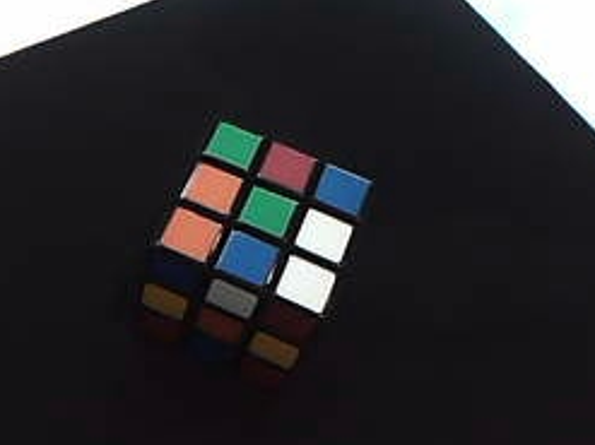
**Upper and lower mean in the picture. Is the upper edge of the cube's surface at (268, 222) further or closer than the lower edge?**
further

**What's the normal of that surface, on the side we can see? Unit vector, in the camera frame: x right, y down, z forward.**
x=0.24, y=-0.51, z=-0.82

